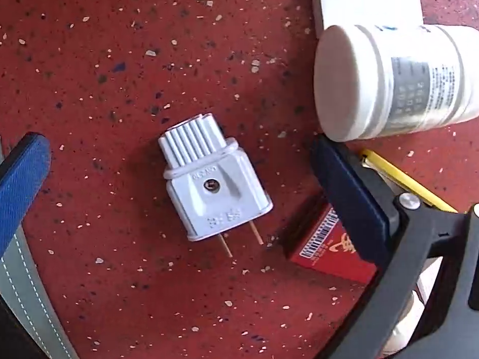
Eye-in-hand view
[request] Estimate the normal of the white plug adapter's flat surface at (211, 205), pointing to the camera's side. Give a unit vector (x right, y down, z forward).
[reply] [0.24, 0.26, -0.93]
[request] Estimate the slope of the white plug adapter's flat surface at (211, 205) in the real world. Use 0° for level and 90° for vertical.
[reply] 9°
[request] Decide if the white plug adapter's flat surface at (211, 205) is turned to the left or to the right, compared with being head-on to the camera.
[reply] right
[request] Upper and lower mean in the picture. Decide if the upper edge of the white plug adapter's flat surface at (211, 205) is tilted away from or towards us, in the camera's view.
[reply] towards
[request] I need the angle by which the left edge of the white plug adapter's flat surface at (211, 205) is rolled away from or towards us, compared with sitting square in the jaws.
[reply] towards by 3°
